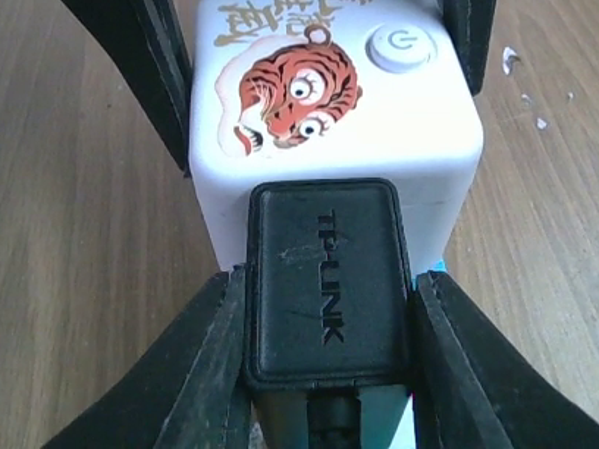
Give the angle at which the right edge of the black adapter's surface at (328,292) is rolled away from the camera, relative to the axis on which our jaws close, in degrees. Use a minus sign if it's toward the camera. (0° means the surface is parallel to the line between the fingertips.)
2
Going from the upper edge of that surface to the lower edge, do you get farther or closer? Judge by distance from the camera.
closer
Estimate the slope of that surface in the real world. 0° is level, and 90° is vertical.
3°
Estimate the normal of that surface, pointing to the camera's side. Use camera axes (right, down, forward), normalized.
[-0.02, -0.48, -0.87]
